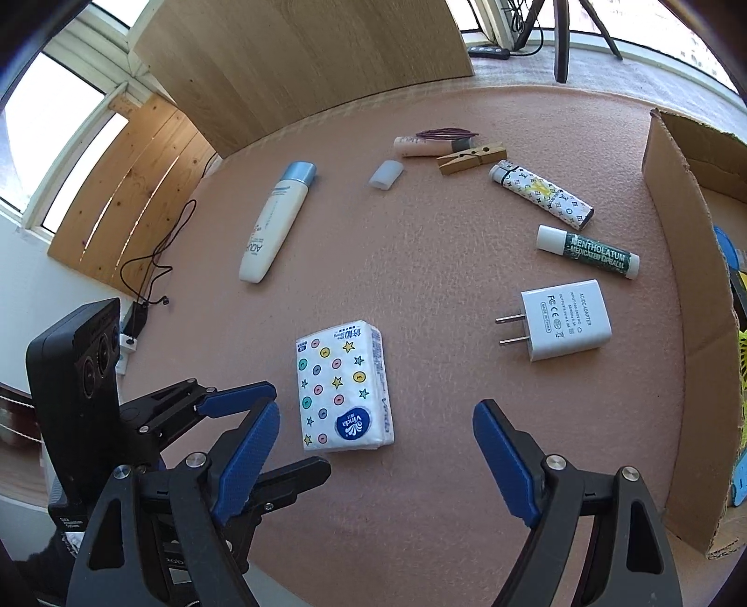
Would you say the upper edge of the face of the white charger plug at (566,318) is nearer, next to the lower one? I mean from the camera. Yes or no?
No
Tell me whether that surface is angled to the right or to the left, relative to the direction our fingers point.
Left
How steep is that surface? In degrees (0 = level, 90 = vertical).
1°
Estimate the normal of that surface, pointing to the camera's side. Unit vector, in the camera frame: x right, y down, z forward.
x=-0.43, y=-0.36, z=-0.83
